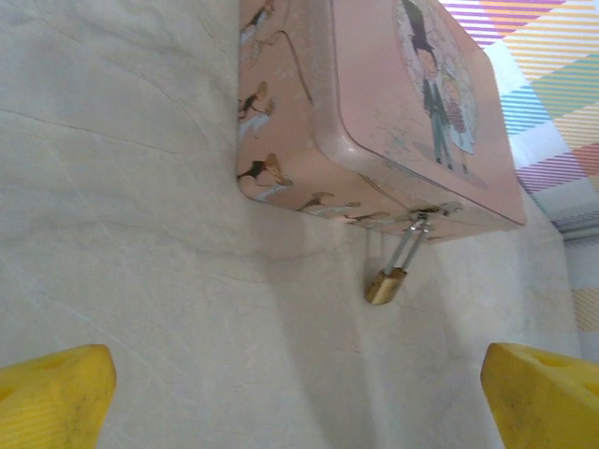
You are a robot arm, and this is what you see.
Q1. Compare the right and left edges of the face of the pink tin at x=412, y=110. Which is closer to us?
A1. Left.

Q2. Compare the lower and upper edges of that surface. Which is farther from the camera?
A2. Upper.

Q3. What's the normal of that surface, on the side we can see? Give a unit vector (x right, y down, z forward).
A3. x=0.67, y=-0.22, z=-0.71

